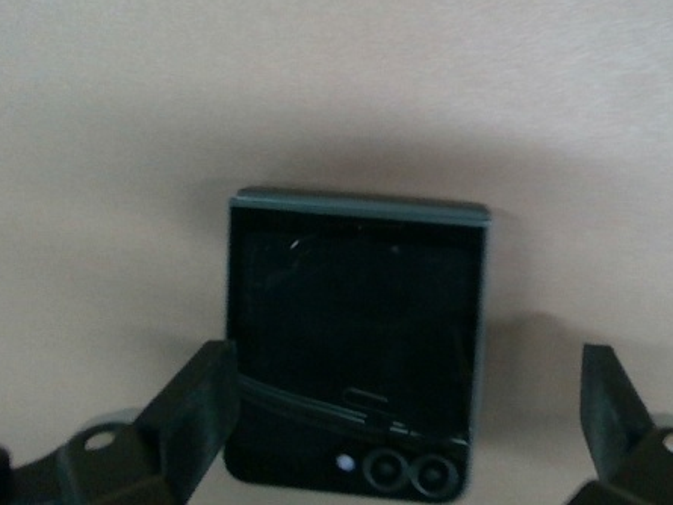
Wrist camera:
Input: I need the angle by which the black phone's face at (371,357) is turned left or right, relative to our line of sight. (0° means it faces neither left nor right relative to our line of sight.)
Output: left by 12 deg
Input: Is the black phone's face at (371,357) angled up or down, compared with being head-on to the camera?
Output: down
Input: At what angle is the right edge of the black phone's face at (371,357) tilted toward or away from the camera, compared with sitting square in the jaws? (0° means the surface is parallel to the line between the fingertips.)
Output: toward by 4 deg
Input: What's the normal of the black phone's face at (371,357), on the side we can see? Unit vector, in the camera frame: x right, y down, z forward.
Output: (-0.25, 0.21, -0.95)
